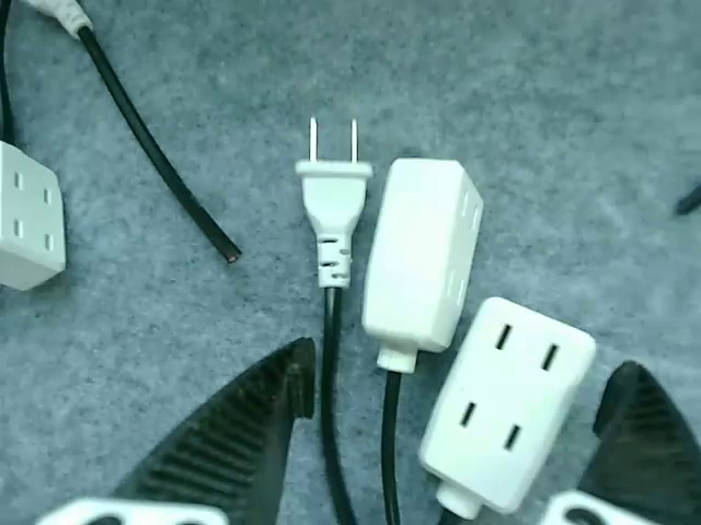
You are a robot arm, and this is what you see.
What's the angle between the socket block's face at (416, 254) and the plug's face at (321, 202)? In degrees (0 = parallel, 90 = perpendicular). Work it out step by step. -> Normal (right, down, forward): x=-0.33, y=-0.14, z=-0.93
Other normal: x=-0.12, y=-0.06, z=-0.99
Result: 13 deg
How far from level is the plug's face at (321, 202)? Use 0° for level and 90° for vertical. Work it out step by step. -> Normal (right, down, forward): x=-0.12, y=-0.06, z=-0.99
Up: x=-0.31, y=-0.15, z=-0.94
Result: 12 deg
